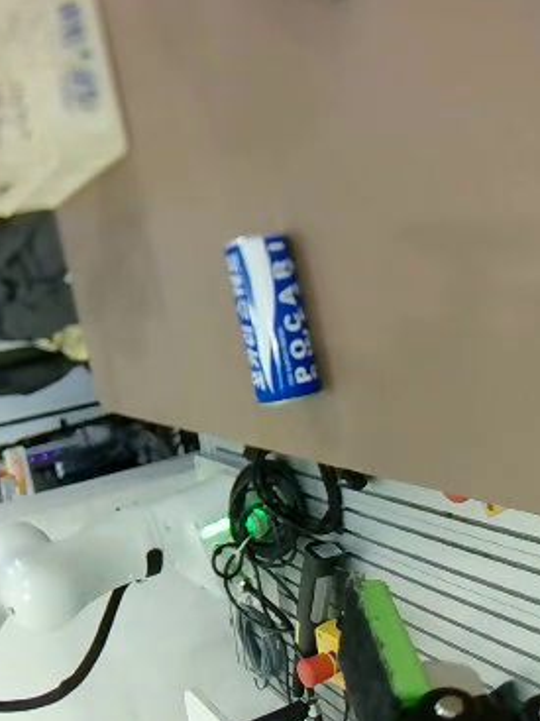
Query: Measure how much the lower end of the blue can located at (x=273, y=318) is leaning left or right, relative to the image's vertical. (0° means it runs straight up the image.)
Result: 12° right
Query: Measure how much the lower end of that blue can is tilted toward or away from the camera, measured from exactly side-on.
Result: 0°
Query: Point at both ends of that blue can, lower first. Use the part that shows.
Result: (x=290, y=401) and (x=254, y=234)
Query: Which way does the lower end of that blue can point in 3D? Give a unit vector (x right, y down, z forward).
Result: [0.20, 0.98, 0.06]
